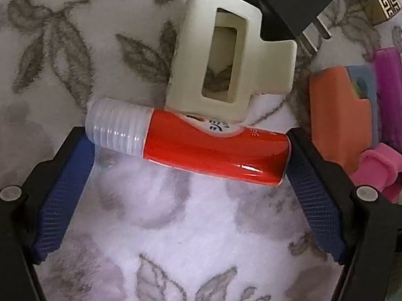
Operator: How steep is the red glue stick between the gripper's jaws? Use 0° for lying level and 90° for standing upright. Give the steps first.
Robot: Ends: left (86, 117); right (287, 162)
Axis, right to left (right, down, forward): [-0.97, -0.22, -0.04]
Up: [0.20, 0.15, -0.97]
Result: 11°.
